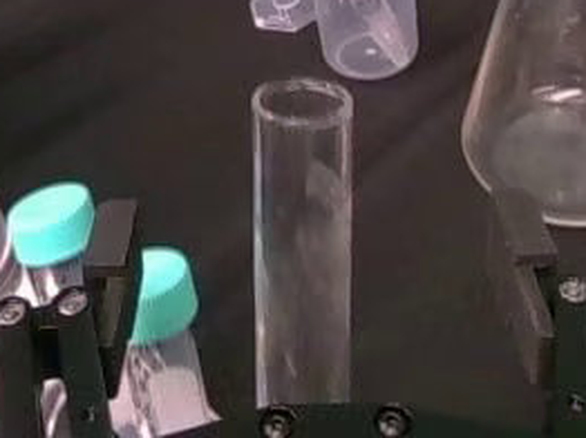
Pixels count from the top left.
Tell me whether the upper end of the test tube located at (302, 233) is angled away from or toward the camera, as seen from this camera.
toward
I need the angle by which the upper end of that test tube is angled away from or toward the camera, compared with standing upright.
16° away
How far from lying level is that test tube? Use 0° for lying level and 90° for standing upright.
71°
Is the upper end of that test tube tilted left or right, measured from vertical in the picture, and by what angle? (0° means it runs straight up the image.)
0°
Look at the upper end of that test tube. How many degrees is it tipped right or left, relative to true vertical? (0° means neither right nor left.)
10° right
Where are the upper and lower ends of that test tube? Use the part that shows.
(301, 79) and (304, 405)
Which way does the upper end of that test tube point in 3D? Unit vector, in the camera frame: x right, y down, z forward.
(-0.01, -0.86, -0.51)
